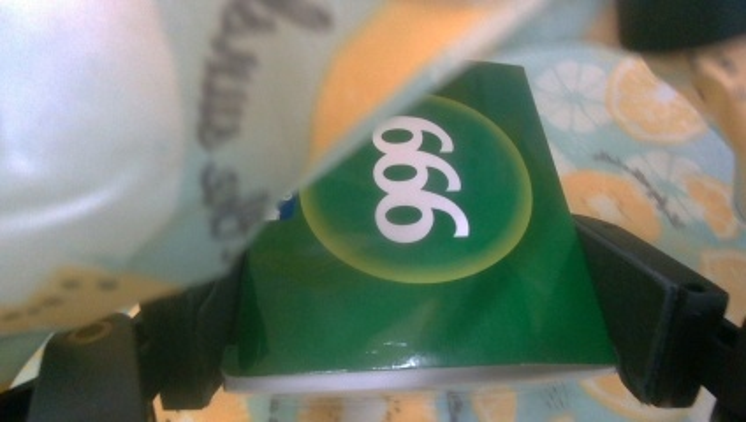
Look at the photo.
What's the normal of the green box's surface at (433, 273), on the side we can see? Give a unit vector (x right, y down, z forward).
(0.05, -0.41, -0.91)
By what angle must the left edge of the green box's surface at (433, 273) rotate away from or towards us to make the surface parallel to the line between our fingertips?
turn it away from us by 3 degrees
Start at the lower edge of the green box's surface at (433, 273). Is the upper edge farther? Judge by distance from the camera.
yes
